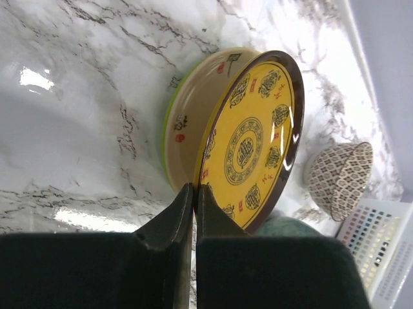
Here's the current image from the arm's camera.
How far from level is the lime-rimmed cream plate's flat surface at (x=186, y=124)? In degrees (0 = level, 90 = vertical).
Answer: 7°
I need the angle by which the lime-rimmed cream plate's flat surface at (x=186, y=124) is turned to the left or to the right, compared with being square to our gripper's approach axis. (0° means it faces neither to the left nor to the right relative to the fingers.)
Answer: 35° right
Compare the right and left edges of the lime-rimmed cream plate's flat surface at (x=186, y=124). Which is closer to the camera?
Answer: Left
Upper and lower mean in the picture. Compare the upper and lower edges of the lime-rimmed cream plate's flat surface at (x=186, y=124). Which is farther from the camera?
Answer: Lower
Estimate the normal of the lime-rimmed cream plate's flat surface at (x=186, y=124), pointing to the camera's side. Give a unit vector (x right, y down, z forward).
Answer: [0.52, 0.28, -0.81]
